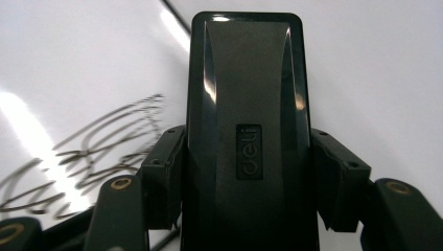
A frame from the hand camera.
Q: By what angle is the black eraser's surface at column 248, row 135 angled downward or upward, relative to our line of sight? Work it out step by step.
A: Normal (right, down, forward): [-0.01, -0.21, -0.98]
Result: 10 degrees up
